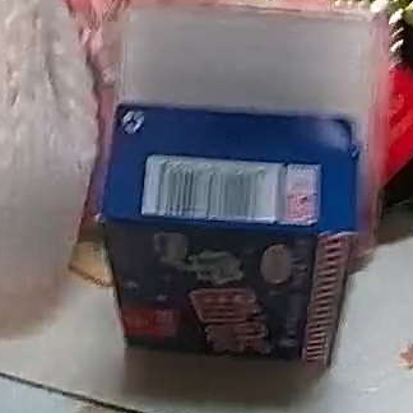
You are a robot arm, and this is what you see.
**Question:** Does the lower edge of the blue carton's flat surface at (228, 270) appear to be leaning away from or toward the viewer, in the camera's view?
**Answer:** Away.

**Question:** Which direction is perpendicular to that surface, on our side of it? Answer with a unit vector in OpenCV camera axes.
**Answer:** [-0.11, 0.76, -0.64]

